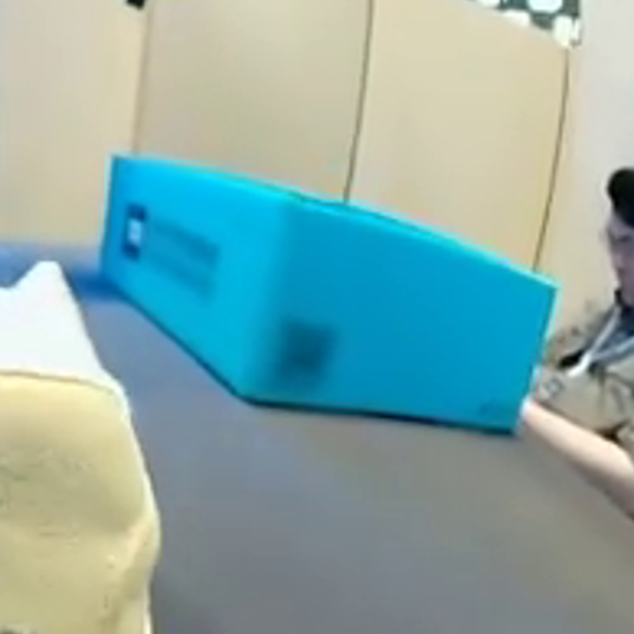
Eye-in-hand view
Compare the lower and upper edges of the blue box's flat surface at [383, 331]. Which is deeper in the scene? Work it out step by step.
Normal (right, down, forward): [0.53, 0.29, -0.79]
Result: Lower

